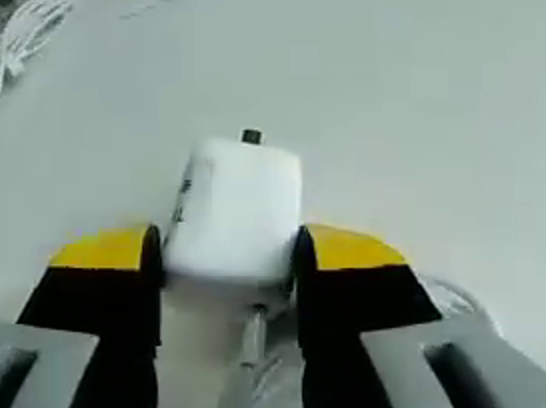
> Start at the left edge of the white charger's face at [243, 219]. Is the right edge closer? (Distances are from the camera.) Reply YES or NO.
NO
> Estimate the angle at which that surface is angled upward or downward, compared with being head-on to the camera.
up by 29 degrees
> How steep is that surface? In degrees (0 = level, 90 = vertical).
33 degrees
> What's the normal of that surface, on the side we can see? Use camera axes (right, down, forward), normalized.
[0.17, -0.51, -0.84]
